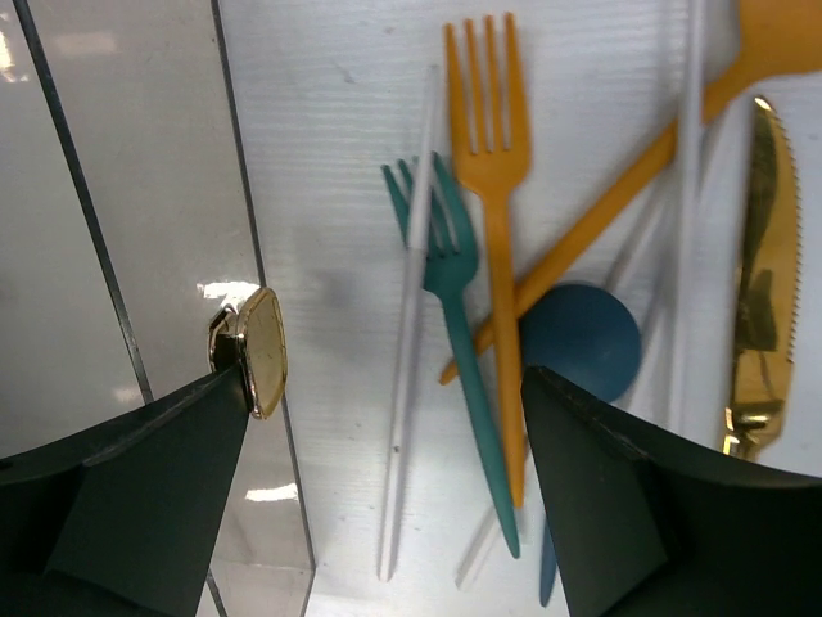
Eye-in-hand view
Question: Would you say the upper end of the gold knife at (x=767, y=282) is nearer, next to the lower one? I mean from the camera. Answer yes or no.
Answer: Yes

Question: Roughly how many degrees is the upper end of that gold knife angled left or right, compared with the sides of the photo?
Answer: 4° right

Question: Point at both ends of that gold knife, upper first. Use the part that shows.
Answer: (x=781, y=93) and (x=754, y=461)

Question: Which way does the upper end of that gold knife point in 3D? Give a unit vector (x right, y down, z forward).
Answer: (-0.25, -0.87, -0.43)

